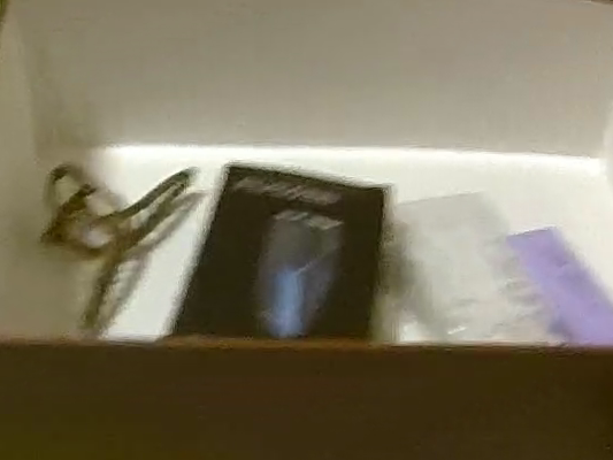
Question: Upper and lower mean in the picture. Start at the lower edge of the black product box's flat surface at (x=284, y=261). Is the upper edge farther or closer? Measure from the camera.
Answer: Farther

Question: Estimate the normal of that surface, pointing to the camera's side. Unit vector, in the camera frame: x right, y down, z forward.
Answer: (0.11, -0.74, -0.66)

